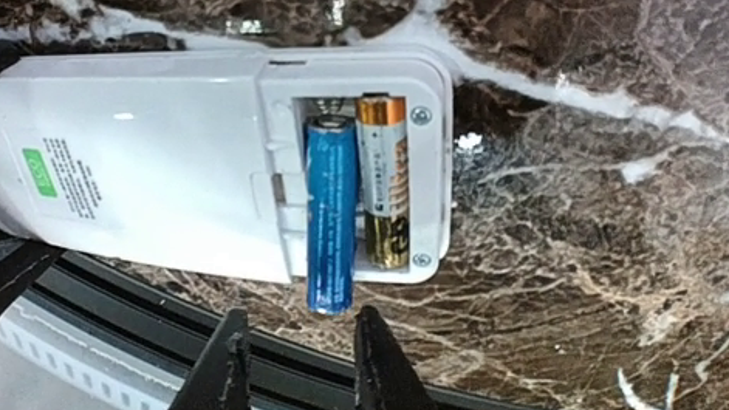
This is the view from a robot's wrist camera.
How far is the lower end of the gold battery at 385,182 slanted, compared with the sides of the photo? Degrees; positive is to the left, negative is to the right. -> -2
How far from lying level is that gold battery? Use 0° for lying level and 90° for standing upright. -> 1 deg
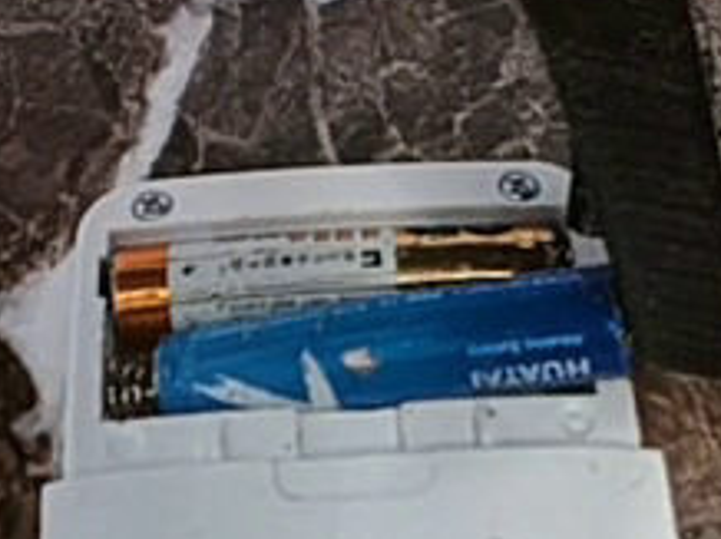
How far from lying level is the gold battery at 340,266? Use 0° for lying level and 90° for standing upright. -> 1 deg
